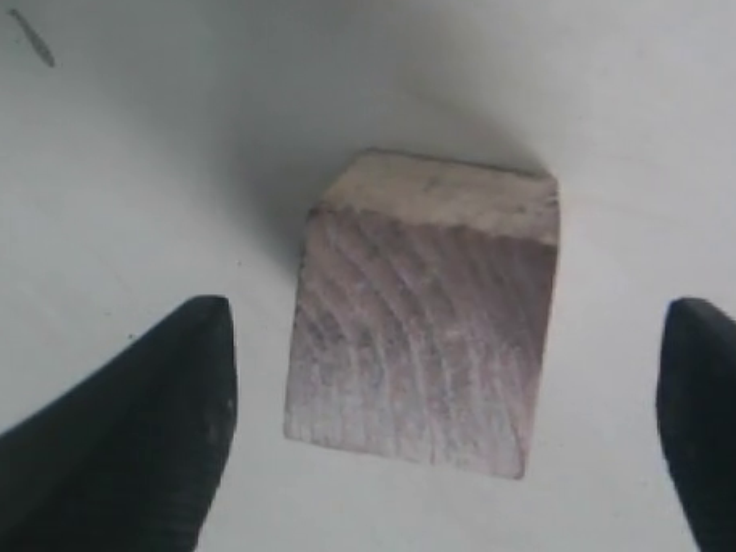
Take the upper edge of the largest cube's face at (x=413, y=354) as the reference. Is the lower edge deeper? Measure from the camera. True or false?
True
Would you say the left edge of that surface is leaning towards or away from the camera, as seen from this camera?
Away
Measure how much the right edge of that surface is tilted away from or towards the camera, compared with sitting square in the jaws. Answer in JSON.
{"direction": "towards", "degrees": 8}
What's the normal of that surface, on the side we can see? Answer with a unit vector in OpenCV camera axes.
[-0.21, 0.32, -0.92]
